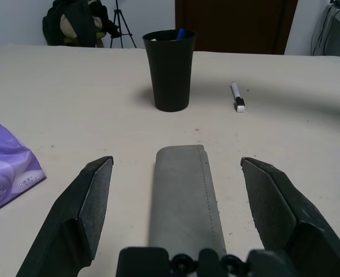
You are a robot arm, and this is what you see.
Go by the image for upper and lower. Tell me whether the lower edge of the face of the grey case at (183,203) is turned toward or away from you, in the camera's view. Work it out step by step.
Normal (right, down, forward): (-0.05, -0.80, -0.59)
Result: toward me

